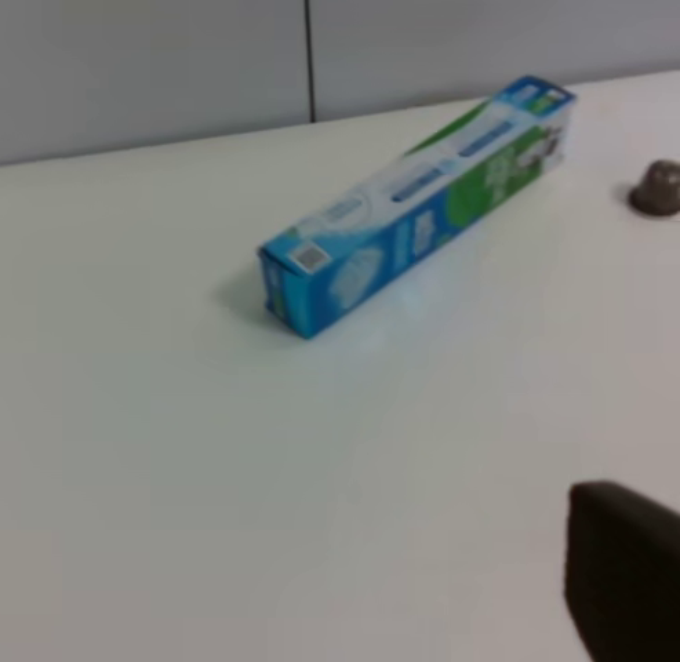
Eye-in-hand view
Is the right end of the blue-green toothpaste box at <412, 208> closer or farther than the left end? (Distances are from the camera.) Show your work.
Ends: right <574, 94>; left <268, 310>
Axis, left to right (right, down, forward): x=0.71, y=-0.54, z=0.45
Result: Farther
